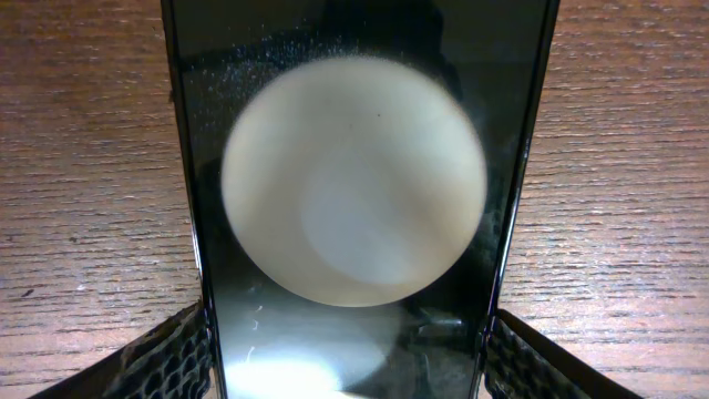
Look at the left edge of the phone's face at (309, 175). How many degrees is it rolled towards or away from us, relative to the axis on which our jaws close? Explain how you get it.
Normal (right, down, forward): [0.03, 0.33, -0.94]
Line between the fingertips: [1.00, 0.01, 0.00]
Result: 2 degrees towards
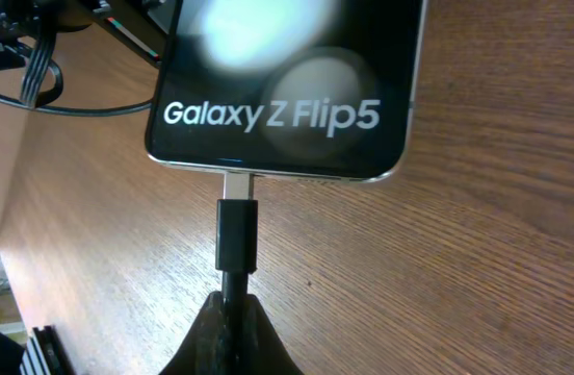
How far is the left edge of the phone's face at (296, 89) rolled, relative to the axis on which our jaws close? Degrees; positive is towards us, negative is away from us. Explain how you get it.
Normal (right, down, forward): [-0.25, -0.20, -0.95]
Line between the fingertips: [0.99, 0.01, 0.14]
Result: -22
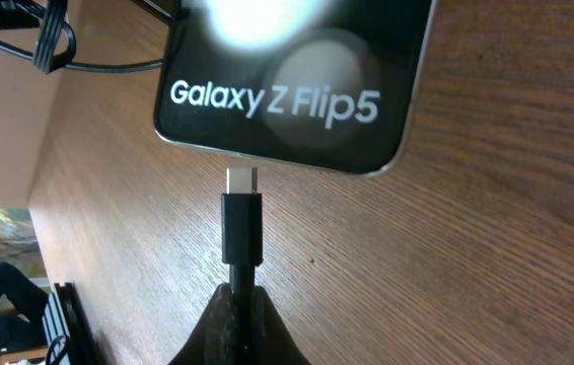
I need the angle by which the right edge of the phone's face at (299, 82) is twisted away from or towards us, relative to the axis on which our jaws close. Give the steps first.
Normal (right, down, forward): [-0.39, -0.07, -0.92]
Line between the fingertips: [0.99, 0.01, 0.12]
Result: 30 degrees towards
